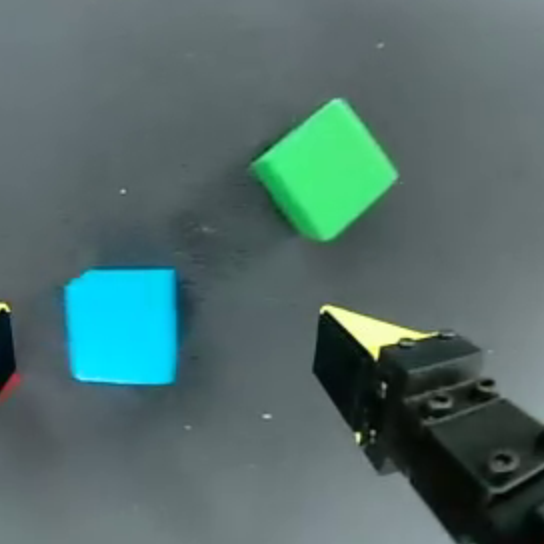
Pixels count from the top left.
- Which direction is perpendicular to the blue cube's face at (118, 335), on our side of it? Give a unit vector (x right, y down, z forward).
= x=0.17, y=0.11, z=-0.98
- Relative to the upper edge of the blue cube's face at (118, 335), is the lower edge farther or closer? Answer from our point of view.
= Farther
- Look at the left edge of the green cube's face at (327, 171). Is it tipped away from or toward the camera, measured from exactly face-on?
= Toward the camera
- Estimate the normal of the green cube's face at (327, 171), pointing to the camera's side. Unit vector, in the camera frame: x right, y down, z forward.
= x=0.20, y=0.19, z=-0.96
